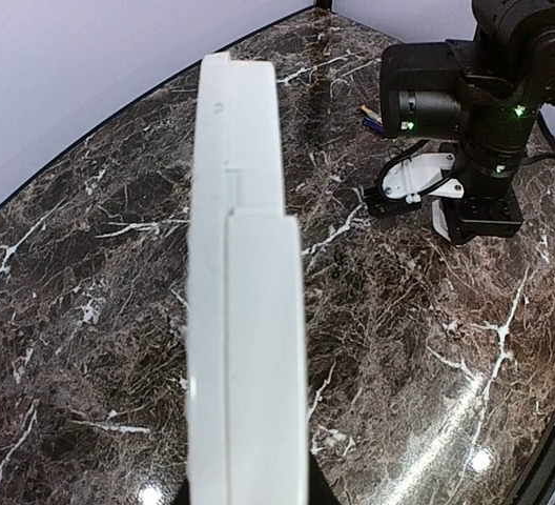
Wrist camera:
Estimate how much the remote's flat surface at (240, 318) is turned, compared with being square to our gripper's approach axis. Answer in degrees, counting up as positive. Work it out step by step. Normal (right, down, forward): x=0.06, y=-0.30, z=-0.95
Fingers: x=-0.07, y=-0.40, z=0.91
Result: 41
